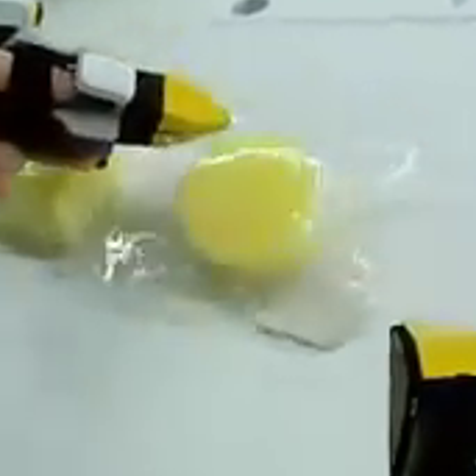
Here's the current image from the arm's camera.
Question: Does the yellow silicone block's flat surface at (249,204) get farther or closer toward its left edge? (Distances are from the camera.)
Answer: farther

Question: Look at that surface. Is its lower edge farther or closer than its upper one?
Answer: closer

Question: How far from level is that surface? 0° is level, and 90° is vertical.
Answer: 12°

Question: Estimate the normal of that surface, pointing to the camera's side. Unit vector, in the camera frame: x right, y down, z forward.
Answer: (-0.30, -0.49, -0.82)

